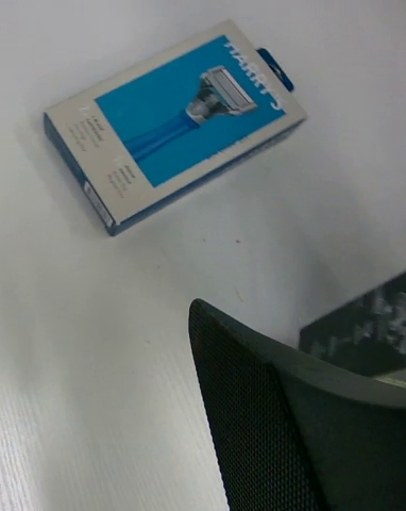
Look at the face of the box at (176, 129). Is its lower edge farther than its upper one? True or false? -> false
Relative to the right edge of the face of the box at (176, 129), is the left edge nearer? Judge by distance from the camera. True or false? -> true
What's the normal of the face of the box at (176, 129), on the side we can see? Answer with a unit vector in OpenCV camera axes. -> x=0.32, y=-0.24, z=-0.92
